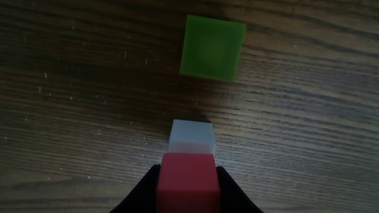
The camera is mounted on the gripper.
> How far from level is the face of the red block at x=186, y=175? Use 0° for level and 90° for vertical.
84 deg.
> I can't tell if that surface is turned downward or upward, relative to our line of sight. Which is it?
Up.
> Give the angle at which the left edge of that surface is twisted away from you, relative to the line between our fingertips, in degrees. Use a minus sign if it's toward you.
-4
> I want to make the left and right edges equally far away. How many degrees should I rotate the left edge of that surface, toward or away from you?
Turn it away from me by 4 deg.
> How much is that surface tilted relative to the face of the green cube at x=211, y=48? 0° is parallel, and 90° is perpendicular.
85 deg.
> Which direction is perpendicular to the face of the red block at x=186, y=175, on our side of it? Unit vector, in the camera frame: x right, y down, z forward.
x=0.06, y=-0.90, z=-0.44
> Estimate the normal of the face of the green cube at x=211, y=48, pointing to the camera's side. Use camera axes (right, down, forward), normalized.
x=-0.05, y=0.36, z=-0.93
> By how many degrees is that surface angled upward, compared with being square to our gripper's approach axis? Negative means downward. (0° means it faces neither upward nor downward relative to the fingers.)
5
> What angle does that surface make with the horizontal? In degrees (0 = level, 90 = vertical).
2 deg.
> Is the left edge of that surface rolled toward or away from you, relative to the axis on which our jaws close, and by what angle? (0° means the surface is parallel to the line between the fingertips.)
0 deg.
